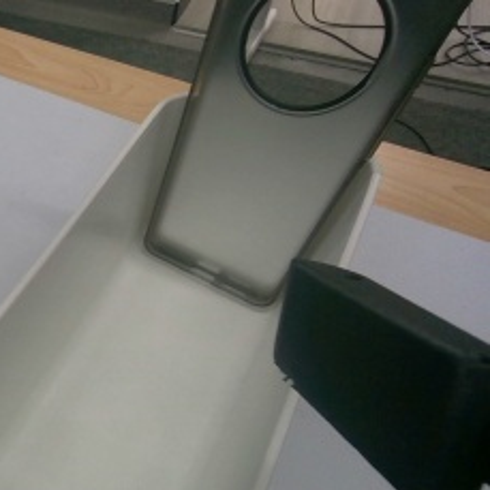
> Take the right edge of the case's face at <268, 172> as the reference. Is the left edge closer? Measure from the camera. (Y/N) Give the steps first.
Normal (right, down, forward): (-0.28, 0.51, -0.82)
Result: N
